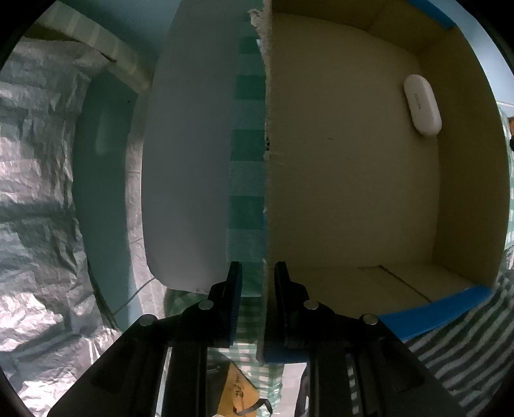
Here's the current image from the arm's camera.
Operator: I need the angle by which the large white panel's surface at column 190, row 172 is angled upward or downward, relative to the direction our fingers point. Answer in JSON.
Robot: {"direction": "up", "degrees": 8}
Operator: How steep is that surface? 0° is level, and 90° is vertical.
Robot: 0 degrees
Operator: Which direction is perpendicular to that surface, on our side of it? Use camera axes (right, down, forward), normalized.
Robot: (-0.03, 0.08, -1.00)
